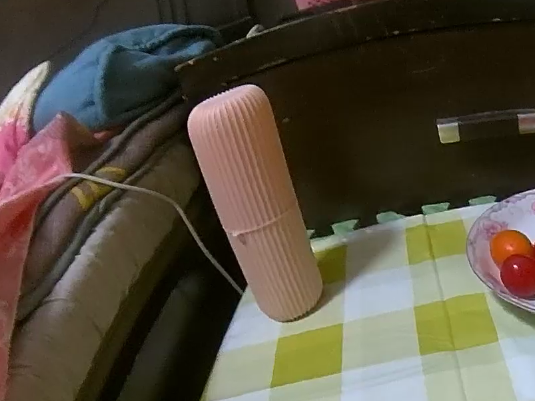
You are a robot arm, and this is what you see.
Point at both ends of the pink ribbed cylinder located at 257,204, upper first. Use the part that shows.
220,93 and 301,315
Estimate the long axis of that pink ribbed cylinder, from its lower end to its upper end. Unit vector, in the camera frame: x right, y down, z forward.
(-0.34, -0.87, -0.36)
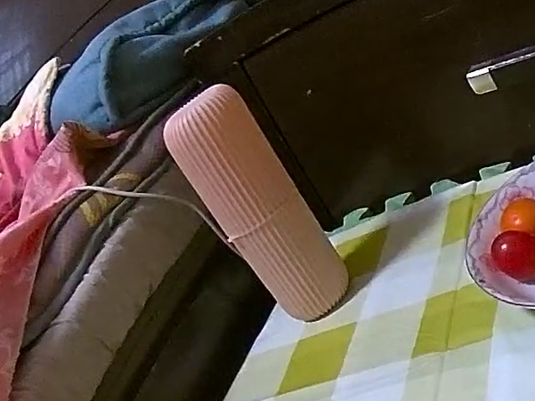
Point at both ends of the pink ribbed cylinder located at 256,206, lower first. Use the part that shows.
327,312 and 190,100
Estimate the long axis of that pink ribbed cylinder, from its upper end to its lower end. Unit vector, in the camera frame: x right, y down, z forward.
(0.54, 0.79, 0.31)
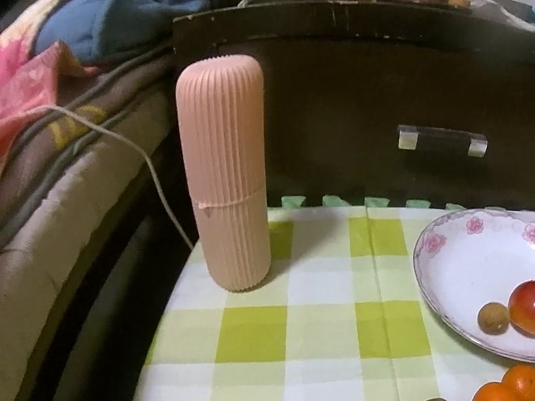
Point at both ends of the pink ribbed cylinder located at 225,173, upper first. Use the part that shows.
217,57 and 243,289
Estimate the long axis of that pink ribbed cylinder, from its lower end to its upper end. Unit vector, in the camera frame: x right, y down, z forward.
(-0.08, -0.84, -0.53)
